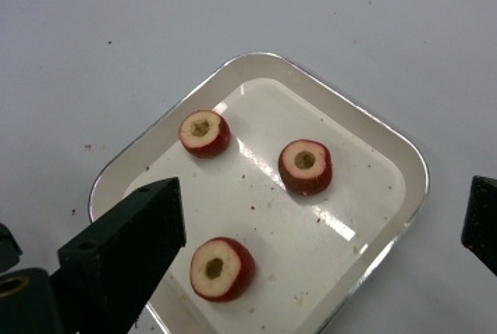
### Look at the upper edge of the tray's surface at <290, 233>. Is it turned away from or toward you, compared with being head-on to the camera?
away from me

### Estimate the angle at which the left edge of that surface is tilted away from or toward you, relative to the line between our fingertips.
9 degrees away from me

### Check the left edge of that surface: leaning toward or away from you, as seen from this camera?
away from me

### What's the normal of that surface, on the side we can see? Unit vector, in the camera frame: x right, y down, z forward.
x=-0.28, y=-0.40, z=-0.87

